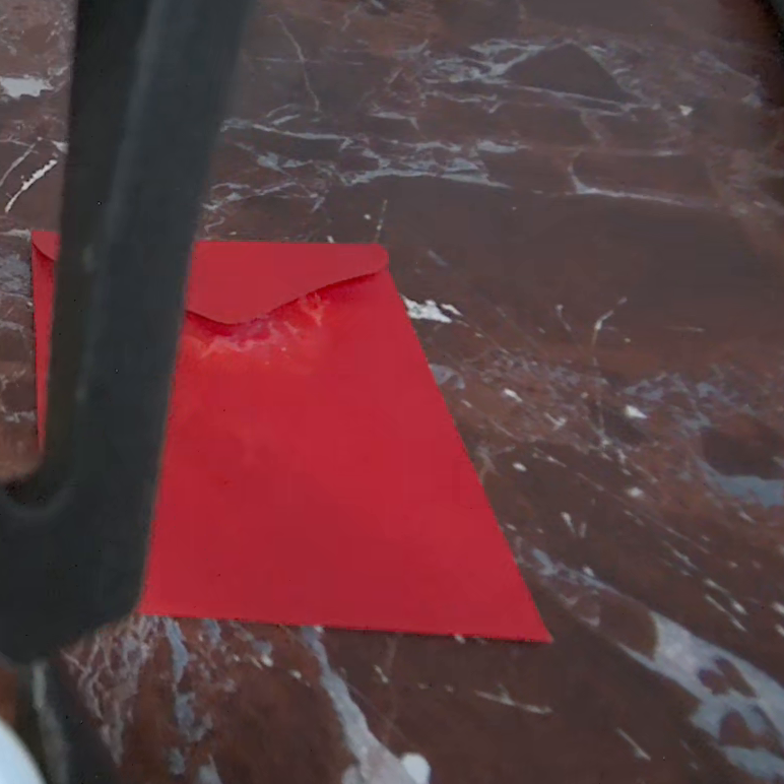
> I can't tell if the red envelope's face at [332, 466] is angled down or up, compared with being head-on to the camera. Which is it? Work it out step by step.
Normal (right, down, forward): [0.45, -0.52, -0.73]
Result: Up
